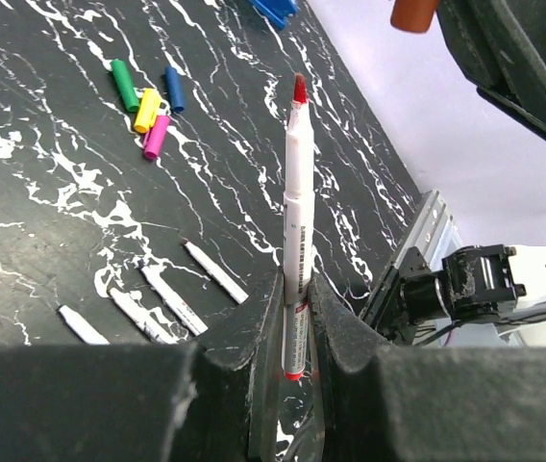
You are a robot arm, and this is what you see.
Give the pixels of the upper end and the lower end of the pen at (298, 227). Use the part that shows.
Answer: (302, 74) and (294, 379)
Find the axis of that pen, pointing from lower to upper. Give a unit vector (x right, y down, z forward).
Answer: [-0.01, -0.84, -0.54]
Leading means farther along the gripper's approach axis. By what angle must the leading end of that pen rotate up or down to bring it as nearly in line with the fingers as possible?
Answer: Turn it 73 degrees down.
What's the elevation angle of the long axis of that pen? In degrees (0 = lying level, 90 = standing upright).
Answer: 39 degrees.
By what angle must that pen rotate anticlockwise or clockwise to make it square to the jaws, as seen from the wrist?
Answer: Turn it 2 degrees anticlockwise.
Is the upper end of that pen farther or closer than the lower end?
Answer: Closer.
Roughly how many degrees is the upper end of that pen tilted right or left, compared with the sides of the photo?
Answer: 2 degrees right.
